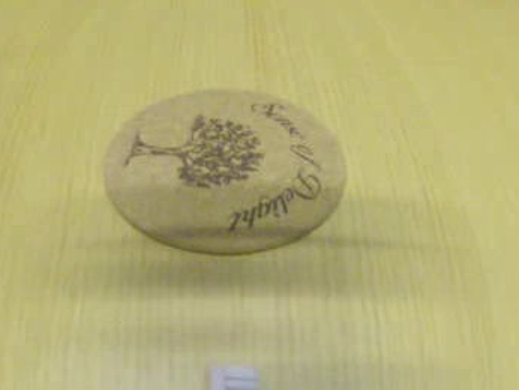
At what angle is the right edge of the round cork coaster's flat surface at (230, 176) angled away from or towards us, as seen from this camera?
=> 2 deg away
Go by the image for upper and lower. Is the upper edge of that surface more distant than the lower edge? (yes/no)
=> yes
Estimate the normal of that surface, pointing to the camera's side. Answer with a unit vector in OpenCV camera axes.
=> (0.09, -0.59, -0.80)
